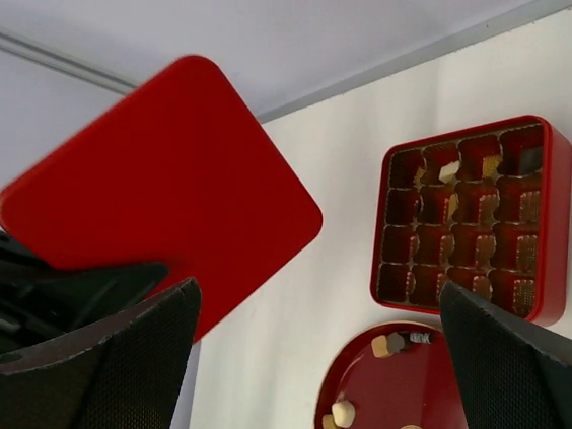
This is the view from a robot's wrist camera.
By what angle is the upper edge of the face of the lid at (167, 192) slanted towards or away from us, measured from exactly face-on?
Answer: 8° towards us
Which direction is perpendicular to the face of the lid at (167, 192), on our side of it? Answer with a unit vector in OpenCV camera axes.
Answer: x=0.33, y=0.19, z=-0.92
